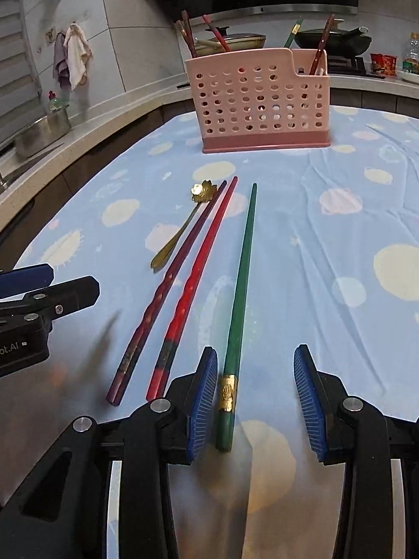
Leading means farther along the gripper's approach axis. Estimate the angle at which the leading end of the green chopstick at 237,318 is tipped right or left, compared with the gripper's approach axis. 5 deg right
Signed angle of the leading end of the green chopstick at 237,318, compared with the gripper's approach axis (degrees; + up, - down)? 35
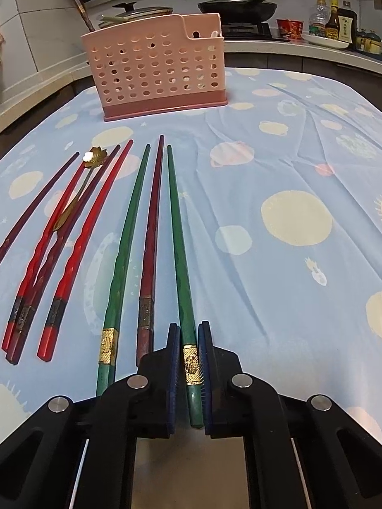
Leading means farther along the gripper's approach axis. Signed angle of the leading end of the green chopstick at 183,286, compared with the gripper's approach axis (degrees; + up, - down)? 37
